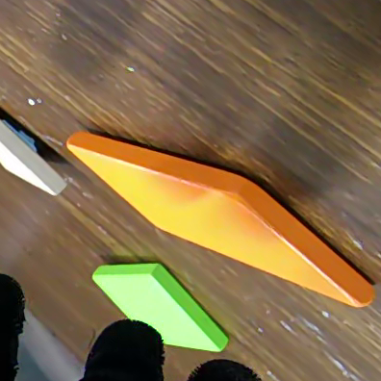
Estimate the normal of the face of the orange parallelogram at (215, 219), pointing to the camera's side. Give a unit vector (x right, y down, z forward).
(-0.50, 0.68, -0.53)

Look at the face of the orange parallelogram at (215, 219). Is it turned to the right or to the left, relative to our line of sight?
Left.

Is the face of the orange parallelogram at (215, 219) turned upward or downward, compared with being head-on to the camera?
Down.

